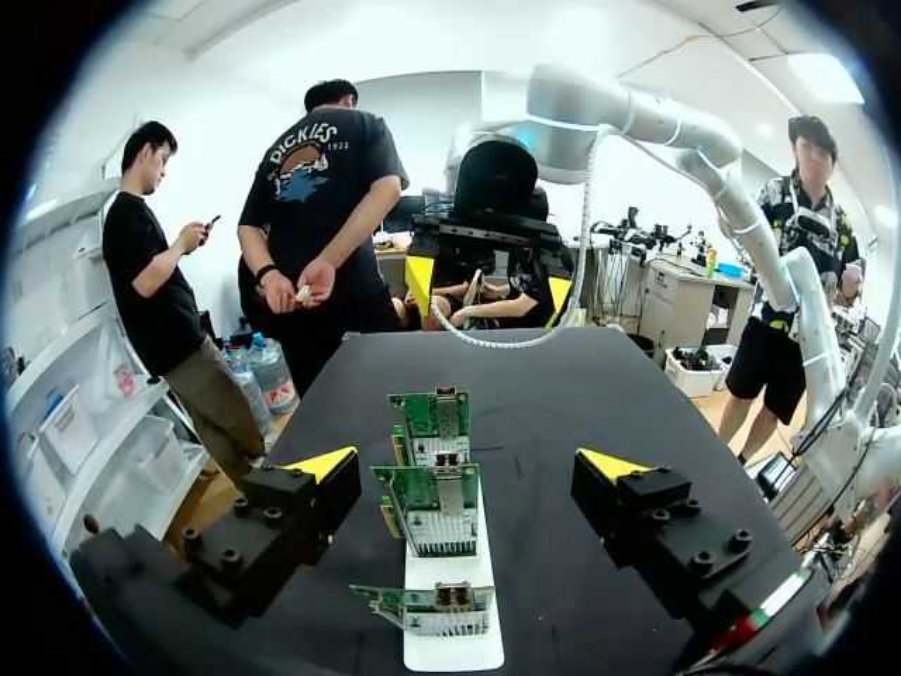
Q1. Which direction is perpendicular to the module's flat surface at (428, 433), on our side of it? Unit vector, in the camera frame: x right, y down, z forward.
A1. [0.00, 0.33, -0.94]

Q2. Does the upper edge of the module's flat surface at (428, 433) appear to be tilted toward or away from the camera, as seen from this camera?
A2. Toward.

